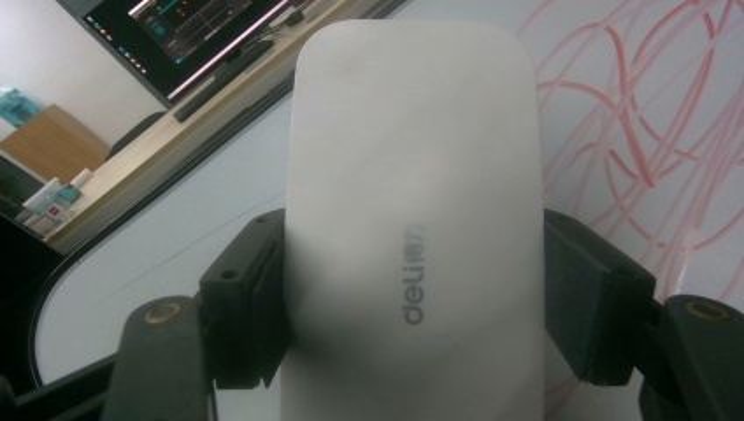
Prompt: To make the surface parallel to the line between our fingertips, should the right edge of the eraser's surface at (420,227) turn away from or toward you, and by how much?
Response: turn it away from me by 2°

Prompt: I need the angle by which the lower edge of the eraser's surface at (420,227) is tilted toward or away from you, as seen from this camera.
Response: toward me by 3°

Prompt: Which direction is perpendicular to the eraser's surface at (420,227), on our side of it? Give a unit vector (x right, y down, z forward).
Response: (-0.03, -0.10, -0.99)

